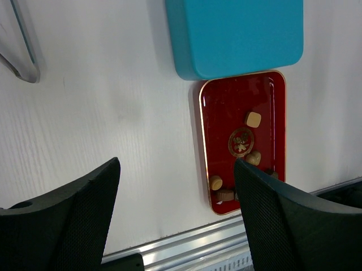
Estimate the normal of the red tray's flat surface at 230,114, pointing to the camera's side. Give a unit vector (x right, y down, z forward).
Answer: [0.34, 0.20, -0.92]
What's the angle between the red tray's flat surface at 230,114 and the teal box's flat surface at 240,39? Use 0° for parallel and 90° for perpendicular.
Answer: 1°
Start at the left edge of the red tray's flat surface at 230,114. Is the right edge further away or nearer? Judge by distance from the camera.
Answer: further away
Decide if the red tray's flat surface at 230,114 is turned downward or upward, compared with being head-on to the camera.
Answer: downward
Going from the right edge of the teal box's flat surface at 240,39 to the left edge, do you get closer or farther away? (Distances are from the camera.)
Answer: closer
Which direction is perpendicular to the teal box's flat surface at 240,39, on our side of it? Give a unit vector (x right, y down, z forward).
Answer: [0.34, 0.21, -0.91]
